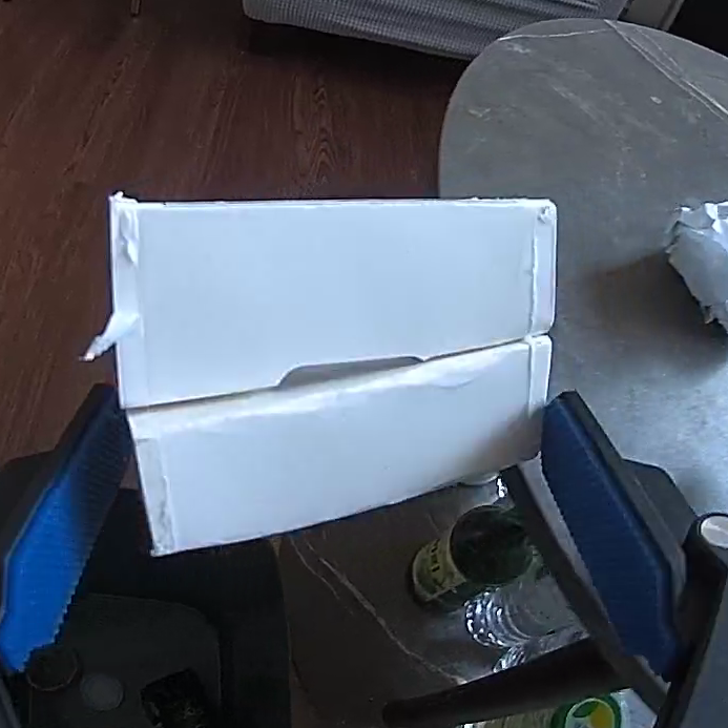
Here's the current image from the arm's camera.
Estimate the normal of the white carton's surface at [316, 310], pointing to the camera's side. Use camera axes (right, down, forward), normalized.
[0.38, 0.14, -0.92]
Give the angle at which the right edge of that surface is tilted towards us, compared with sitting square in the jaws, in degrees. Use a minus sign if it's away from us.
-19
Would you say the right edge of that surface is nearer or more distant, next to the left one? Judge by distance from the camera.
more distant
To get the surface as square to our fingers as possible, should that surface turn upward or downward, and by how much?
turn it down by 19 deg
